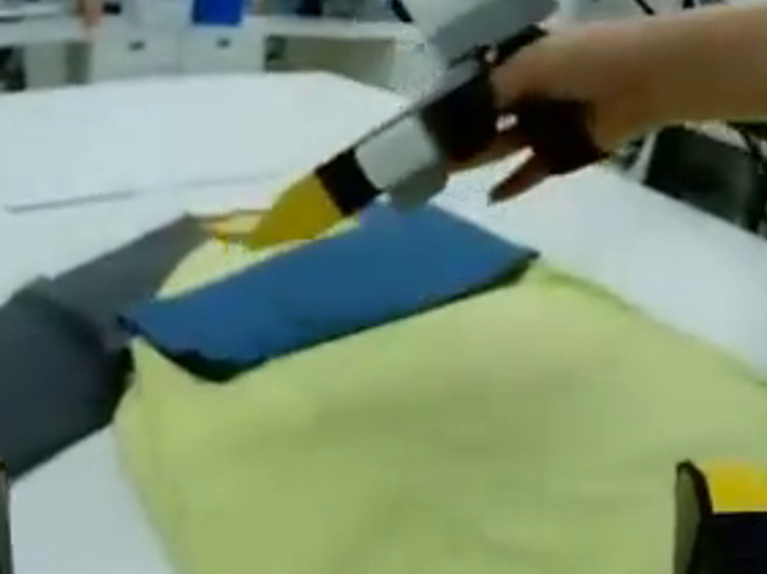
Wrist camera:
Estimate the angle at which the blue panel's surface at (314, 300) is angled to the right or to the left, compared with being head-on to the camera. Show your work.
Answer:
Normal (right, down, forward): [0.12, -0.87, -0.47]
Result: Right by 7 degrees
